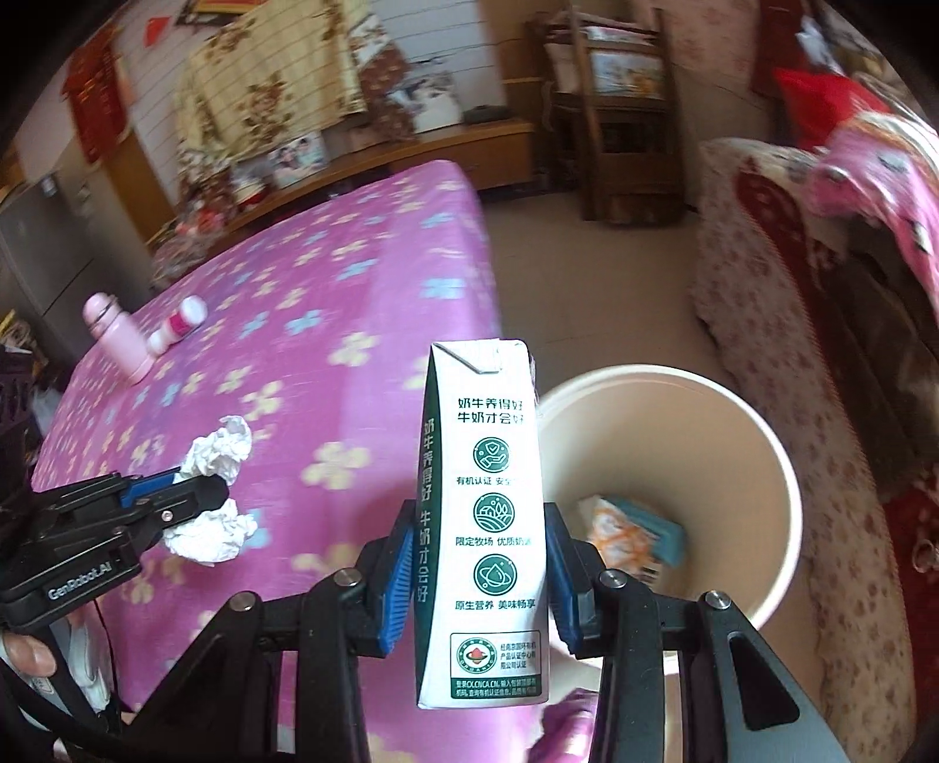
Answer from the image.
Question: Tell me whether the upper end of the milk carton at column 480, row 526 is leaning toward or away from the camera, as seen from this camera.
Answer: away from the camera

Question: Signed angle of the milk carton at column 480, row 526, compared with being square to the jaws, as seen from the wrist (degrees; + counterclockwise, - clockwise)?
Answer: 2

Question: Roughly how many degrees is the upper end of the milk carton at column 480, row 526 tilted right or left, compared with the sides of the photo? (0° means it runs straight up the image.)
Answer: left by 2 deg

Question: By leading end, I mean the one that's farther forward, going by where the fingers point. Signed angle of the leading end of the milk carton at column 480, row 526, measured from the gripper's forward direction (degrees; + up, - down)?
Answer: 49

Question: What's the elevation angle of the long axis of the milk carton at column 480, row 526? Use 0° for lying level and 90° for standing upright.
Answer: 10 deg

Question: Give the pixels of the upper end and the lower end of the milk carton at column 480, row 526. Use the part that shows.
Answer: column 475, row 339 and column 485, row 709

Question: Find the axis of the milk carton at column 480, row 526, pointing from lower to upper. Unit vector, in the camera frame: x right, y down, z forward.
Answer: (-0.02, -0.86, 0.52)

